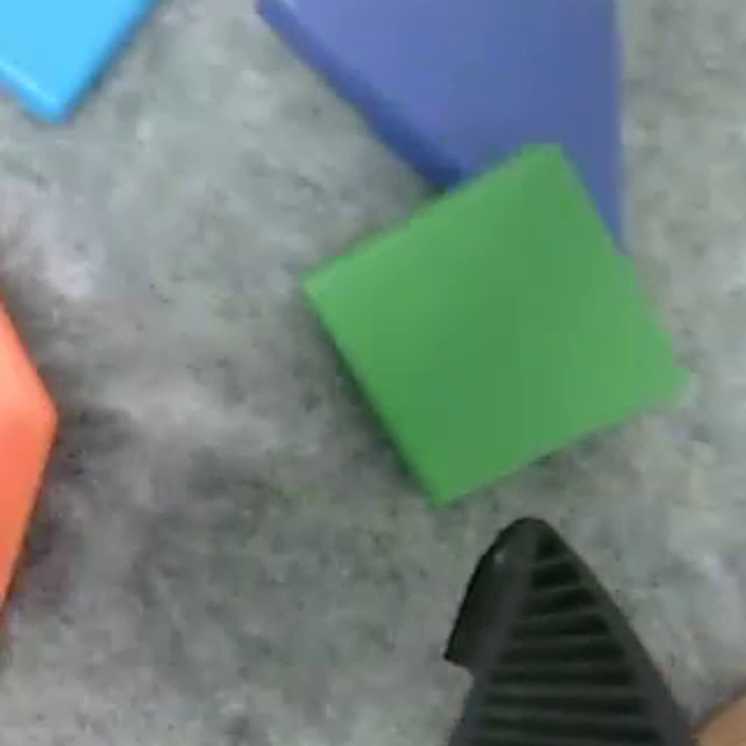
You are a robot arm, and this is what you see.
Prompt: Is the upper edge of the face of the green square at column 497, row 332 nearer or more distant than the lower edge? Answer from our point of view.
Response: nearer

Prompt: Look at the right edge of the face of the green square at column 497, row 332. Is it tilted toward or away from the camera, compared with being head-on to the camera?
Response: away

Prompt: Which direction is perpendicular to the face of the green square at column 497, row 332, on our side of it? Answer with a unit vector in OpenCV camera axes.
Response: [0.17, 0.18, -0.97]

